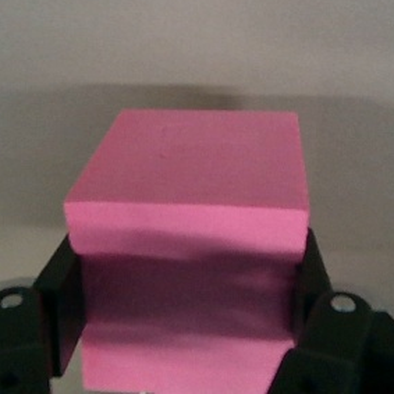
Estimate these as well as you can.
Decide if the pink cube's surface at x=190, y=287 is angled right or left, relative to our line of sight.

Left.

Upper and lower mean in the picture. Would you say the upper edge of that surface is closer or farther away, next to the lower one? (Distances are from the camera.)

Closer.

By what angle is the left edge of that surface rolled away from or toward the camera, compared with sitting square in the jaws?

4 deg away.

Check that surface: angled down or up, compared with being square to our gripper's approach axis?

Down.

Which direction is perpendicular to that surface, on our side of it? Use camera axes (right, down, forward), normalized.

[-0.11, 0.52, -0.85]

